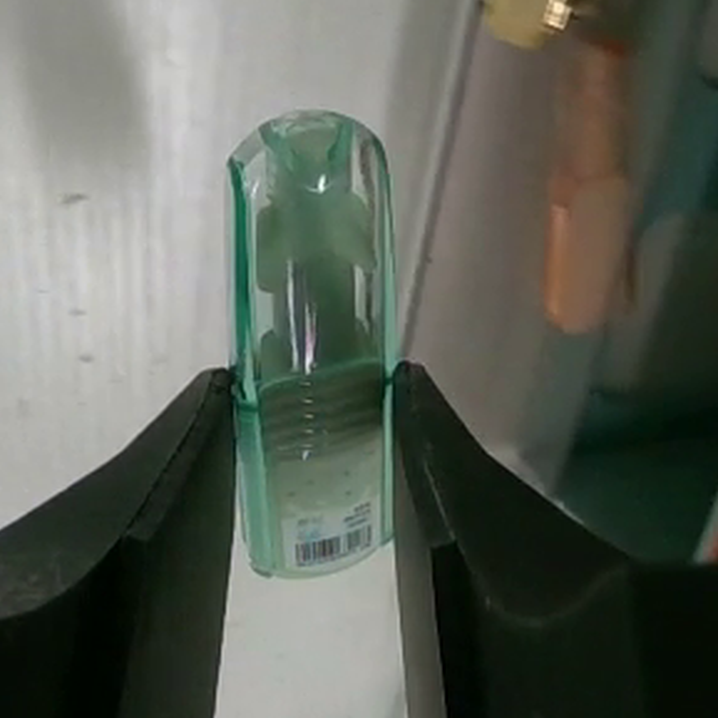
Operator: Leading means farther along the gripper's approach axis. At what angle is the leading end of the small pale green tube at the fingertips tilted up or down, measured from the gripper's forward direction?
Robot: 54 degrees up.
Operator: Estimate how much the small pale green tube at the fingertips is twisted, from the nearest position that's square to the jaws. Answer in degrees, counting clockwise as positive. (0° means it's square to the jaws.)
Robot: 0
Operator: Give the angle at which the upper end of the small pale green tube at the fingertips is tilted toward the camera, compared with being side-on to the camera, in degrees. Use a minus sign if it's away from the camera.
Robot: 20
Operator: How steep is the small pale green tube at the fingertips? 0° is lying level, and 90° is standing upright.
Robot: 13 degrees.
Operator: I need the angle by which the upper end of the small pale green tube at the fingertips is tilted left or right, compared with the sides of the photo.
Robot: 1 degree left.
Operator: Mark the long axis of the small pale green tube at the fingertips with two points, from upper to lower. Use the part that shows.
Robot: <309, 112> and <317, 575>
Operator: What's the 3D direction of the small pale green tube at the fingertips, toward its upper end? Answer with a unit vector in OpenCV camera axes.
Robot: x=0.00, y=-0.94, z=-0.34
